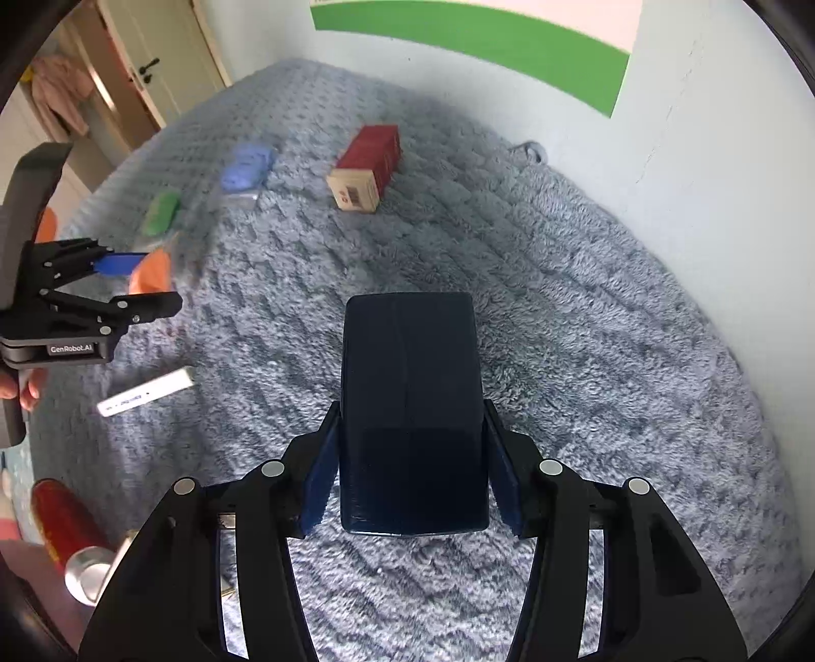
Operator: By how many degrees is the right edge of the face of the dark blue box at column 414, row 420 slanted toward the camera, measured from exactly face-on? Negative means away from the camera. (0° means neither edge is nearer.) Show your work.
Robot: Normal (right, down, forward): [-0.10, -0.39, -0.91]
Result: 5
